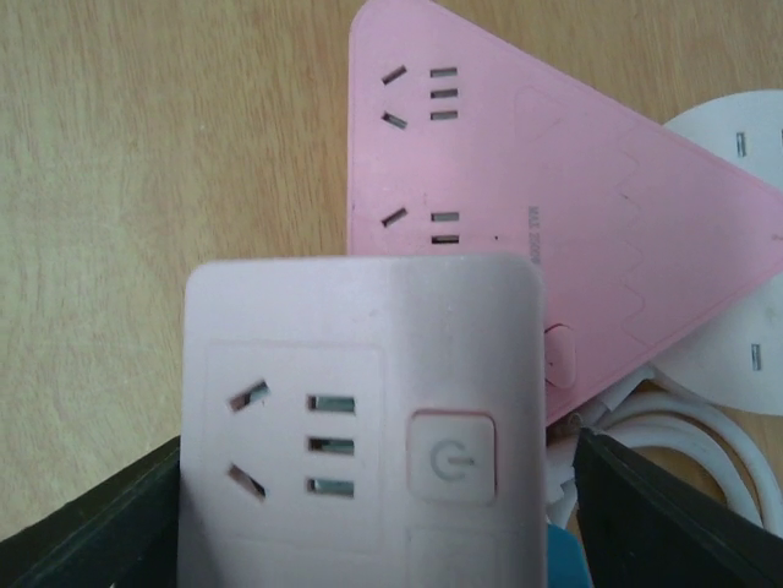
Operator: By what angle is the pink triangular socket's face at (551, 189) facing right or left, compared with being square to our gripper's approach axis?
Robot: 11° left
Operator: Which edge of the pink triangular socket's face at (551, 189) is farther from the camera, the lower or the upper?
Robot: upper
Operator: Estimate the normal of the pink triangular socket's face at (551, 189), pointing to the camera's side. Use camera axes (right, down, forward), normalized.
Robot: x=-0.17, y=-0.09, z=-0.98
